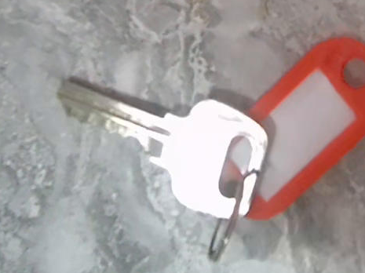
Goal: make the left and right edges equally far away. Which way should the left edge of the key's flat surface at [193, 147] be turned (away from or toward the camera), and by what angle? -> turn it toward the camera by 19 degrees
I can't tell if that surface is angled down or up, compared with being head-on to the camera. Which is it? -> down
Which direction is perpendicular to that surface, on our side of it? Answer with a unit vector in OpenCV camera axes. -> x=-0.33, y=0.29, z=-0.90
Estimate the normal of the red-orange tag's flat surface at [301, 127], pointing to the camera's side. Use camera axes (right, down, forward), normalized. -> x=-0.32, y=0.30, z=-0.90
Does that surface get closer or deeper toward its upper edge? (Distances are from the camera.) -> closer
